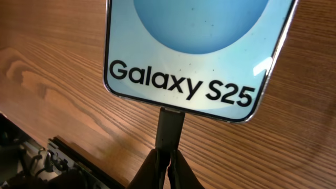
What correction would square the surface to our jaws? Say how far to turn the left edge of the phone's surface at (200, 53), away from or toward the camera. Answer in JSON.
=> {"turn": "toward", "degrees": 9}
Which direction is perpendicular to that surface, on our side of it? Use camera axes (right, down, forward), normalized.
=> x=-0.15, y=0.29, z=-0.95
